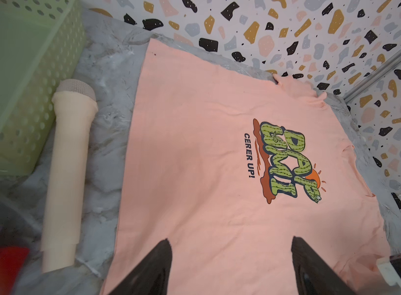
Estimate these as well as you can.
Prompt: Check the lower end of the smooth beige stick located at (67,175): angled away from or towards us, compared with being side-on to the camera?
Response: towards us

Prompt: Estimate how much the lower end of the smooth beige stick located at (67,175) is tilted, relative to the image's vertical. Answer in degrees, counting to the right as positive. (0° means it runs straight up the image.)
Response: -6

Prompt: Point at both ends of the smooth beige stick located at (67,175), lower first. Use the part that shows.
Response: (57,269) and (75,92)

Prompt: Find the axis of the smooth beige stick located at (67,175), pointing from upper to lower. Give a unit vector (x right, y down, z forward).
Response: [0.13, 0.92, -0.37]

